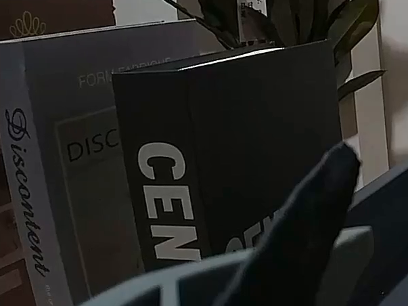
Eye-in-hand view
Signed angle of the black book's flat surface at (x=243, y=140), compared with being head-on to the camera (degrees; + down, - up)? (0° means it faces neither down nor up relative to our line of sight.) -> 0
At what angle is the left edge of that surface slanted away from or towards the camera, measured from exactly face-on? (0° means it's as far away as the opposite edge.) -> 55 degrees towards
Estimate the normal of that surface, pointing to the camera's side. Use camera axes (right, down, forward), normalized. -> (0.79, 0.01, -0.61)
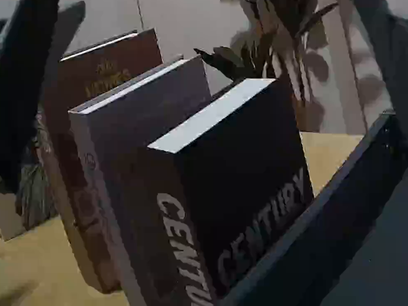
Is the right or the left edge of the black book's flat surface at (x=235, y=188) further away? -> Right
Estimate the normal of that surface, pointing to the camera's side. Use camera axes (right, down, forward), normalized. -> (0.73, 0.12, -0.68)
